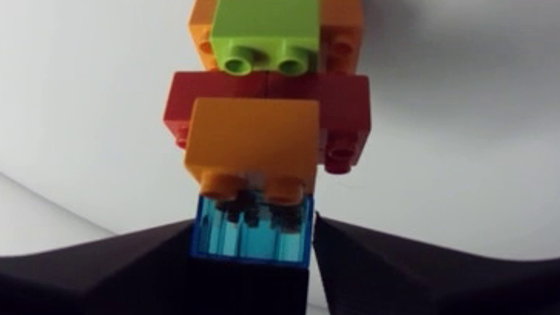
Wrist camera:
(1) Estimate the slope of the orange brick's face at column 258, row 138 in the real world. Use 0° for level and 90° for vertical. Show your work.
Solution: Normal (right, down, forward): (-0.01, -0.32, -0.95)
Up: (-0.23, 0.83, -0.51)
Result: 77°
